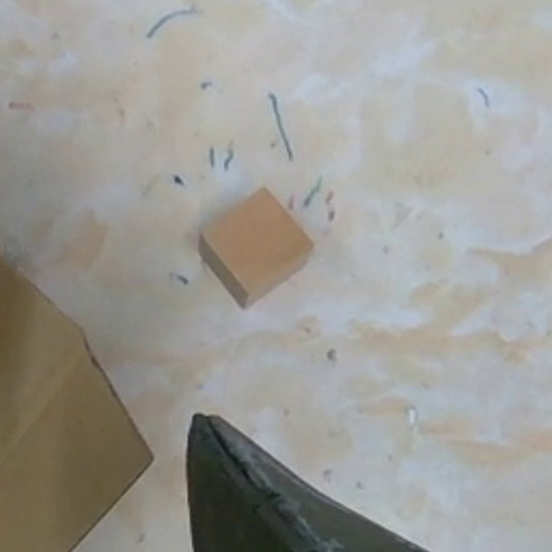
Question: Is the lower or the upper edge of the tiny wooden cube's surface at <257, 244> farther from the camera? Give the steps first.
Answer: Normal (right, down, forward): [0.10, -0.22, -0.97]
Result: the upper edge

